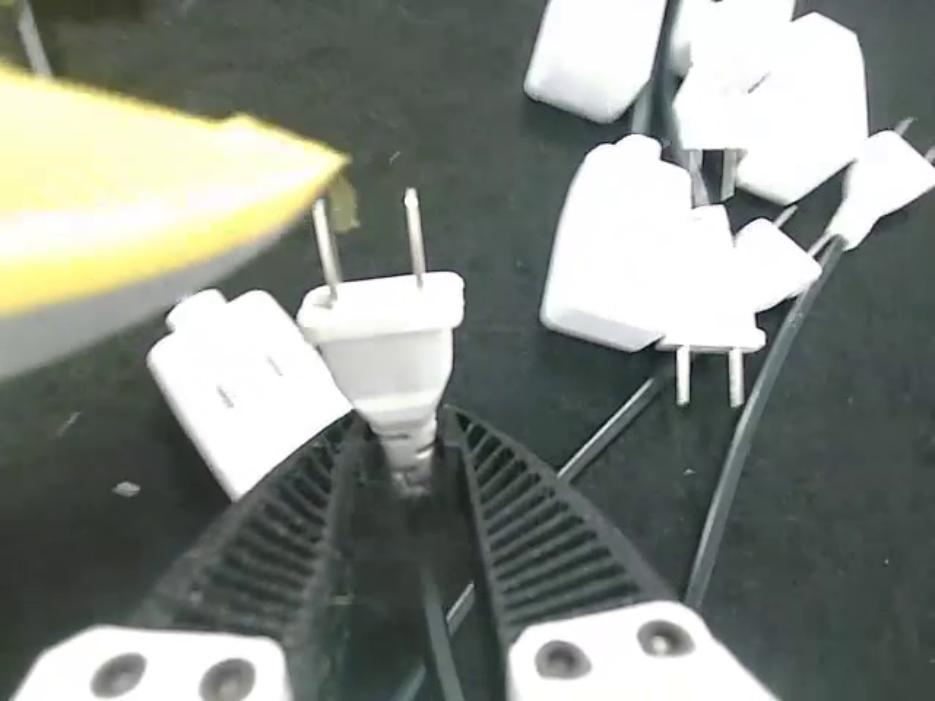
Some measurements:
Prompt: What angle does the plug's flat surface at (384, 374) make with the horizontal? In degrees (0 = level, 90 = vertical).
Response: 46 degrees

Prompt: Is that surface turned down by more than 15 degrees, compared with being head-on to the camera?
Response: yes

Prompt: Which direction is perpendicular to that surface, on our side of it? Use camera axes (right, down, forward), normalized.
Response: (0.05, 0.52, -0.85)

